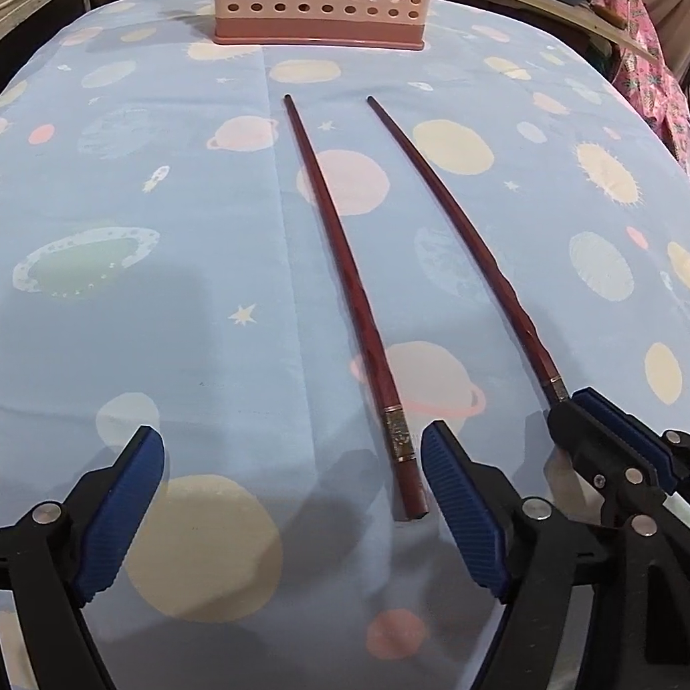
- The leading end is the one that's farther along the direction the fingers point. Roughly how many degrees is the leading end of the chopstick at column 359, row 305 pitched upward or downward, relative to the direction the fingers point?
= 45 degrees up
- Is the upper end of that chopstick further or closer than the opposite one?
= further
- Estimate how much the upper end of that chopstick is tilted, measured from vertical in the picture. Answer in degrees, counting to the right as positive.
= -17
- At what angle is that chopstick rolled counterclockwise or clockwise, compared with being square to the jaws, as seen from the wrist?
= 15 degrees CCW
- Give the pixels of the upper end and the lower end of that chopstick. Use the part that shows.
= column 286, row 95 and column 418, row 518
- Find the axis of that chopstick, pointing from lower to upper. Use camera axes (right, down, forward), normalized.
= x=-0.24, y=-0.89, z=0.40
